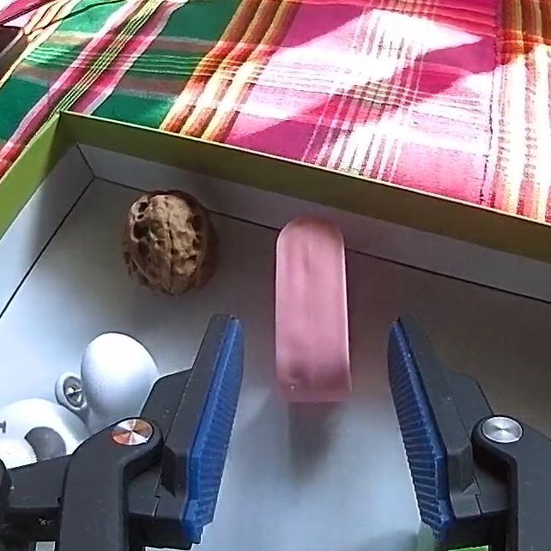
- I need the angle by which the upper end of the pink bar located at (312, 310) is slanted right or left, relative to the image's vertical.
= 0 degrees
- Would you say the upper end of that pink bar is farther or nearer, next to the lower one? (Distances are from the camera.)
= farther
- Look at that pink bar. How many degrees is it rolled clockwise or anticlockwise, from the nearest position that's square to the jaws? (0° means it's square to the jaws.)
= 0 degrees
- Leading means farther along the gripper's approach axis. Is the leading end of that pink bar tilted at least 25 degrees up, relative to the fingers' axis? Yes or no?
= yes
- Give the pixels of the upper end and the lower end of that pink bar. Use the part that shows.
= (312, 217) and (312, 402)
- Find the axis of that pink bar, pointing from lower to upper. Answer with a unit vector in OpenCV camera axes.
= [0.03, -0.95, 0.32]
